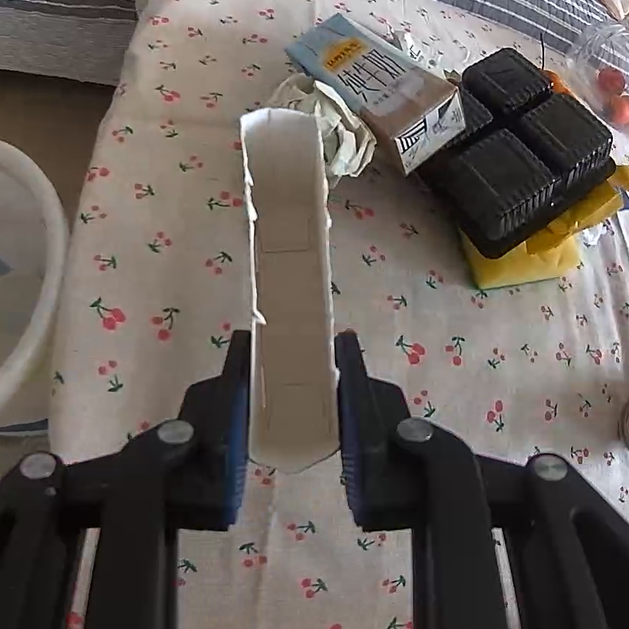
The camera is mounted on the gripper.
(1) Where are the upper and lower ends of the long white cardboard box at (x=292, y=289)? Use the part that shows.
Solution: (x=283, y=105) and (x=301, y=473)
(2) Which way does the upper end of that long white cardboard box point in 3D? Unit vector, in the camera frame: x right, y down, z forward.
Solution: [-0.06, -0.98, 0.18]
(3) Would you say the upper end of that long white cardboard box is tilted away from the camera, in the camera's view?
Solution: yes
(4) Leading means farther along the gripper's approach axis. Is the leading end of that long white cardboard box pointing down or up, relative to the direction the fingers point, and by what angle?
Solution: up by 54 degrees
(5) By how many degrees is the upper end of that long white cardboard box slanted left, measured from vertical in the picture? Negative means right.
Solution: 3
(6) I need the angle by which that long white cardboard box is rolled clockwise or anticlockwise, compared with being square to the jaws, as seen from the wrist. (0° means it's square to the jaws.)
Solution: anticlockwise by 4 degrees
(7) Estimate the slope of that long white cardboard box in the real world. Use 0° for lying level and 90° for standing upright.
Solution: 7 degrees
